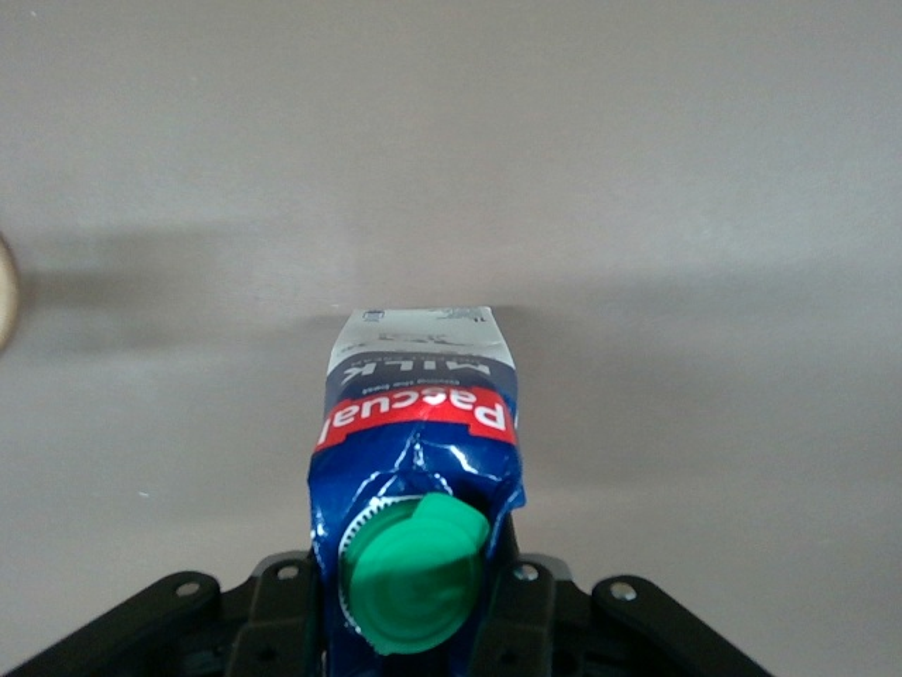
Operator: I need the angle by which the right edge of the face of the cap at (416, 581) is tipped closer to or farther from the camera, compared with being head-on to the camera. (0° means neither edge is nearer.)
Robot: Farther by 2 deg.
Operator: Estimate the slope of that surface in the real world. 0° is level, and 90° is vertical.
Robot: 4 deg.
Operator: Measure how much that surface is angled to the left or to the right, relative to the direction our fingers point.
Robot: Right by 6 deg.
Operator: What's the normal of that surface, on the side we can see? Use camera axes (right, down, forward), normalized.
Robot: (0.09, 0.04, -1.00)
